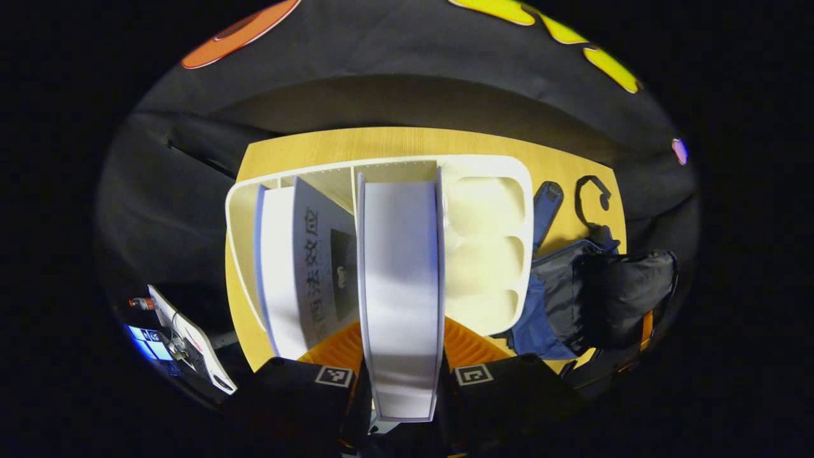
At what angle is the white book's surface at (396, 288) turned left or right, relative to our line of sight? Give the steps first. Normal (right, down, forward): x=-0.01, y=-0.14, z=-0.99
Result: 3° left
